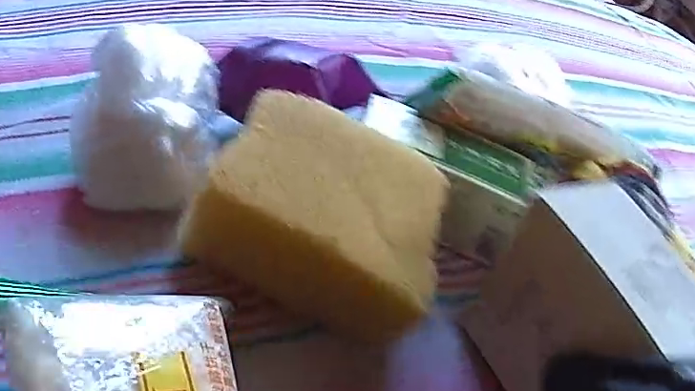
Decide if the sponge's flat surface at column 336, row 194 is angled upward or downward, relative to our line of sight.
Upward
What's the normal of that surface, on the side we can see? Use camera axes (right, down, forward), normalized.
x=0.33, y=-0.67, z=-0.67
